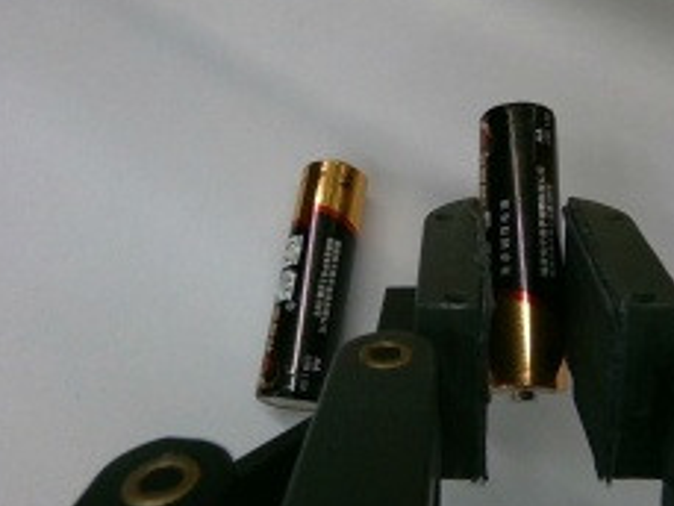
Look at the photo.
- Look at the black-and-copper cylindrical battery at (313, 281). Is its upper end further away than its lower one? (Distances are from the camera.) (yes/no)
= yes
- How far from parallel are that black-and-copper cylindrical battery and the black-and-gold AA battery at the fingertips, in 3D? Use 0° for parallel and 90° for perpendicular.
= 8 degrees
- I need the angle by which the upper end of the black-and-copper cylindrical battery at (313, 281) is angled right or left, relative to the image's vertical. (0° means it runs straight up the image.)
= 13 degrees right
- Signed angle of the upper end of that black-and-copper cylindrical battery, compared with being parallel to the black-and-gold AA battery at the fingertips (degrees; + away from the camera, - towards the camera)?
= -3
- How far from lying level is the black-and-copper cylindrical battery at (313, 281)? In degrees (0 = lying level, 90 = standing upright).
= 1 degree
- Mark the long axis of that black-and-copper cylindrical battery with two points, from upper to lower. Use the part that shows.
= (340, 162) and (285, 406)
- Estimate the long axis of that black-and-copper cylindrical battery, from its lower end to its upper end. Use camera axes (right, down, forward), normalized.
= x=0.19, y=-0.93, z=0.31
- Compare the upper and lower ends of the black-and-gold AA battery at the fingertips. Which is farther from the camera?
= upper
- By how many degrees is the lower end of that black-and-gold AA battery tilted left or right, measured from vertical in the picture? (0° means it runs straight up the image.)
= 3 degrees right
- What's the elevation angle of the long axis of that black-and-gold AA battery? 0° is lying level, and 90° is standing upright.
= 1 degree
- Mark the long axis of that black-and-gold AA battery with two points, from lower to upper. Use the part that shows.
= (530, 398) and (514, 104)
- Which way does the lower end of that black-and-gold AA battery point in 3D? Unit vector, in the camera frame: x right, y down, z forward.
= x=-0.07, y=0.93, z=-0.36
